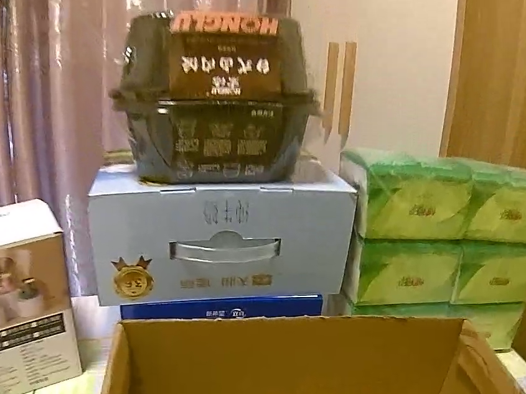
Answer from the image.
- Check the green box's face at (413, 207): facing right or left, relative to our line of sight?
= right
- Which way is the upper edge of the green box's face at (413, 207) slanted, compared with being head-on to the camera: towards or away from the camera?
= towards
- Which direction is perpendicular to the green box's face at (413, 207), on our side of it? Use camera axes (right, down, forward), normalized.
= x=0.19, y=0.27, z=-0.94
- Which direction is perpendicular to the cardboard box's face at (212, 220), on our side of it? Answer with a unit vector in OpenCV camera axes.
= x=0.22, y=0.29, z=-0.93
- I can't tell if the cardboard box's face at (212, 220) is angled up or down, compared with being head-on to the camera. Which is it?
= down
